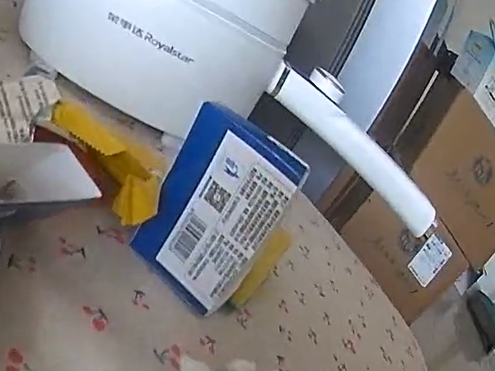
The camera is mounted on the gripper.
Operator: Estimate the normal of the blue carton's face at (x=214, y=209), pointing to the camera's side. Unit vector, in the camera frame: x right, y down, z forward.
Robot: (-0.25, 0.16, -0.95)
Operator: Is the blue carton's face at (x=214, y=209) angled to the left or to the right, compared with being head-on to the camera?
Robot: To the left.
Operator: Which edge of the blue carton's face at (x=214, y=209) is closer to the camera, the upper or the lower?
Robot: The upper edge.
